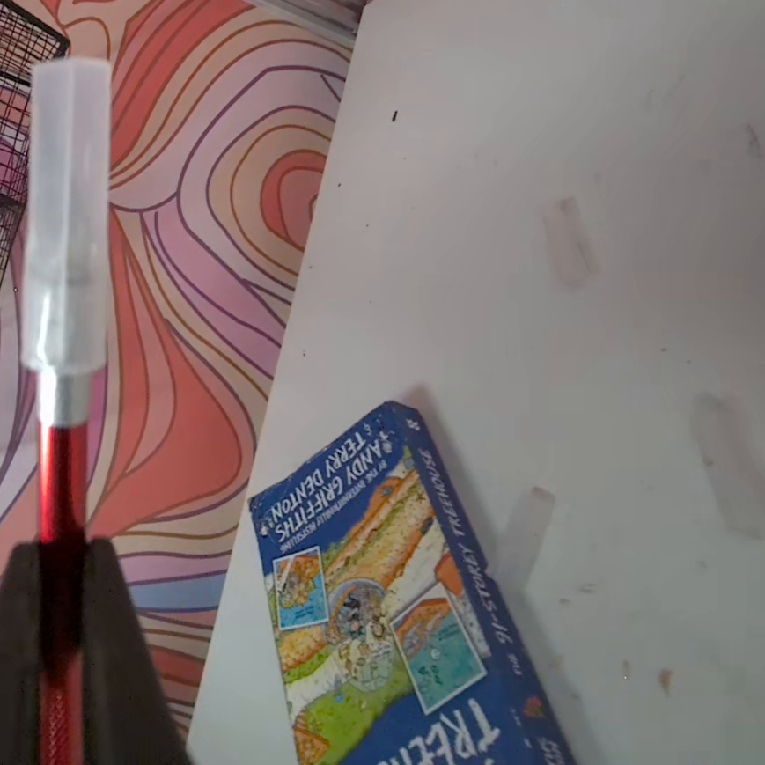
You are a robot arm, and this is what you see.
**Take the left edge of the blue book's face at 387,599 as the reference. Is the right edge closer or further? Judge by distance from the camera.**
closer

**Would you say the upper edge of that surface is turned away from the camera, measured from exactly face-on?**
yes

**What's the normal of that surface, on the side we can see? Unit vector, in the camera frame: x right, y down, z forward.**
x=-0.67, y=-0.31, z=-0.67

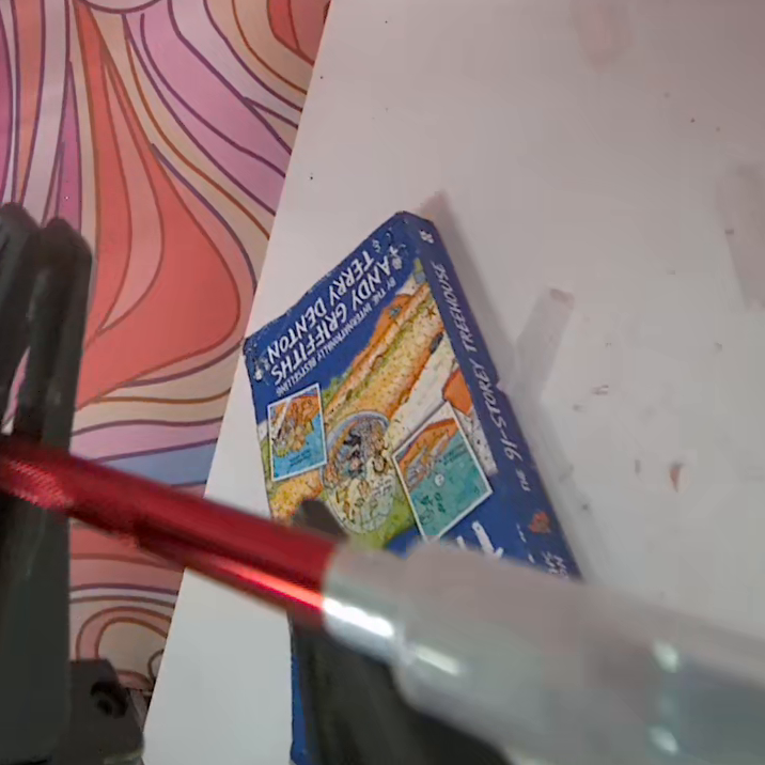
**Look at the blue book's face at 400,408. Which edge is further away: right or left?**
left

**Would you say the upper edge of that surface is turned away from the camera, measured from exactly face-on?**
yes

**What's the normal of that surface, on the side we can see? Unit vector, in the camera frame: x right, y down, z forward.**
x=-0.70, y=-0.22, z=-0.68

